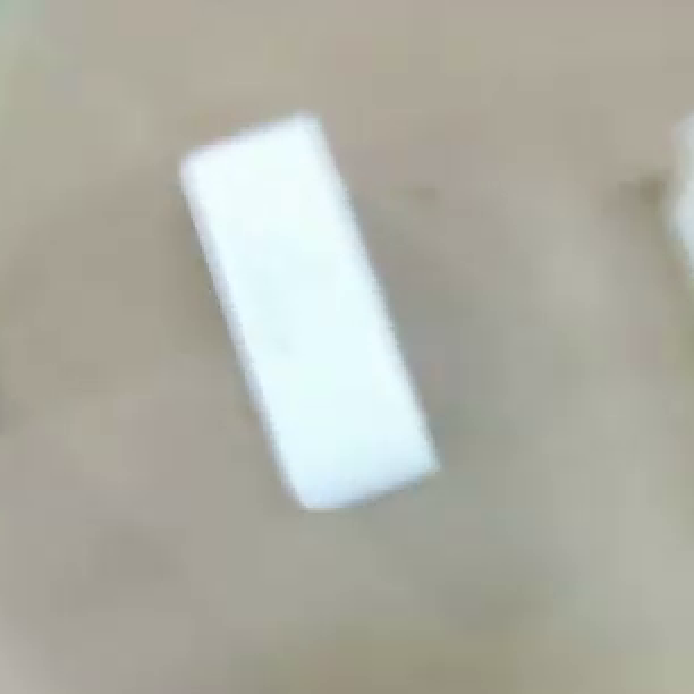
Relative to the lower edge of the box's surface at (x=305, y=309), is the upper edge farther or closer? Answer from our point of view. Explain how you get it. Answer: Normal (right, down, forward): [-0.12, -0.17, -0.98]
Result: farther
